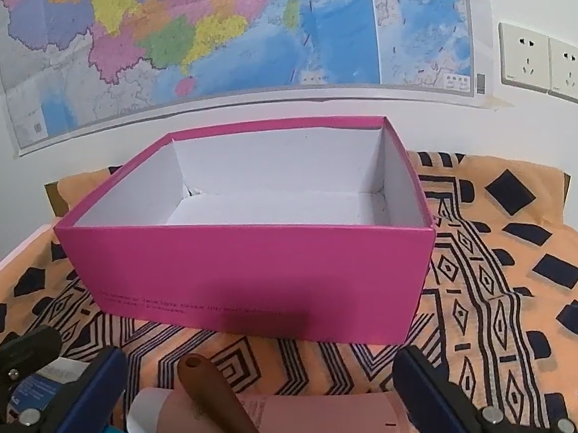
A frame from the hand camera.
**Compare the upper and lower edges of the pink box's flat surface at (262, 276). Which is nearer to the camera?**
The upper edge

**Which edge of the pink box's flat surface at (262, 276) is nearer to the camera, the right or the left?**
The right edge

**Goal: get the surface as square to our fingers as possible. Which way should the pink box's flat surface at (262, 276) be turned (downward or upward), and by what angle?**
Turn it 27 deg upward

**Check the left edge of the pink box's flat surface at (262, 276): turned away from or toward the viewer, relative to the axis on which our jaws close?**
Away from the viewer

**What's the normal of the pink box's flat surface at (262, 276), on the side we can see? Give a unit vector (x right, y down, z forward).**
x=-0.15, y=0.54, z=-0.83

